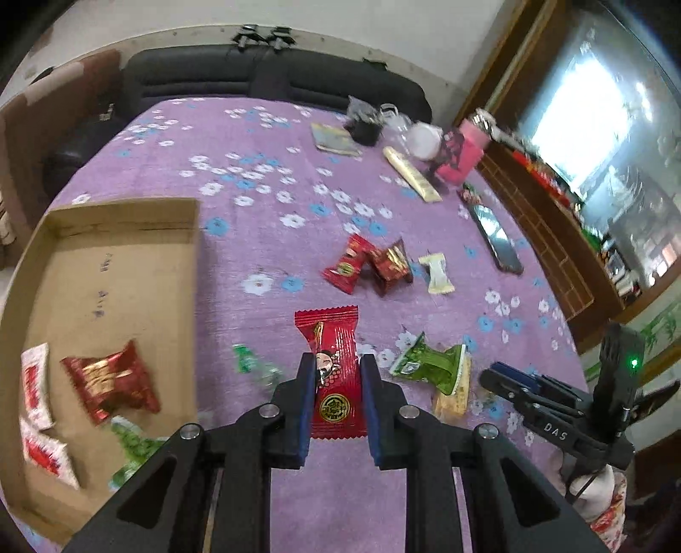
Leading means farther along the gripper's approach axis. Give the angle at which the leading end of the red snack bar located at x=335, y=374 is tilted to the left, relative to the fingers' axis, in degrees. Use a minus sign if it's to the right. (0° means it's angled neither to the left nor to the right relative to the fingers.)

5

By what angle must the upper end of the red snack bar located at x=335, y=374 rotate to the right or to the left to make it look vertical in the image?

Turn it 4 deg to the right.

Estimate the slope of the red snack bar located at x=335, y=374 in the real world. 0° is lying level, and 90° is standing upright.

7 deg.

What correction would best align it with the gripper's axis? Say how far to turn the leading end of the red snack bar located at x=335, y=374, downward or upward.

Turn it 35 deg downward.

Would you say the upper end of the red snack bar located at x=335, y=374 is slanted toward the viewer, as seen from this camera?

No.

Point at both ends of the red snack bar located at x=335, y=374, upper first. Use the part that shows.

x=330, y=308 and x=340, y=439

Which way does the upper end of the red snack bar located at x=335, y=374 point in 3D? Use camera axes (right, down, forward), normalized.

[-0.08, -0.72, 0.69]

